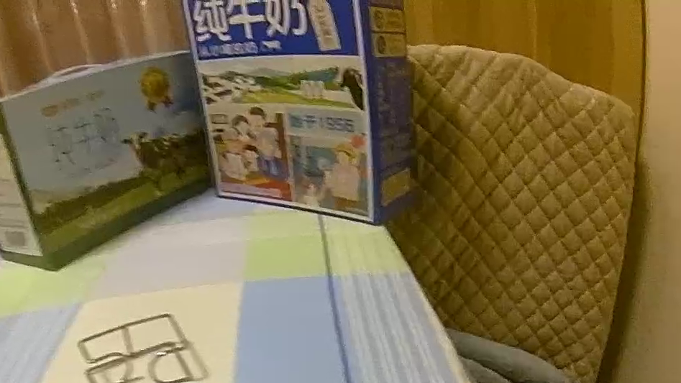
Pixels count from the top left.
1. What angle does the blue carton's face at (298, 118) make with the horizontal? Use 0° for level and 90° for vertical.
90°
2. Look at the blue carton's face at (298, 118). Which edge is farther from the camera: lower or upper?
Lower
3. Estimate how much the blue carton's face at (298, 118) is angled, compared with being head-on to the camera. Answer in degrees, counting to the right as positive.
-33
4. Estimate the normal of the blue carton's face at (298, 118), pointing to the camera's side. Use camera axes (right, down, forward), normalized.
[-0.49, 0.27, -0.83]
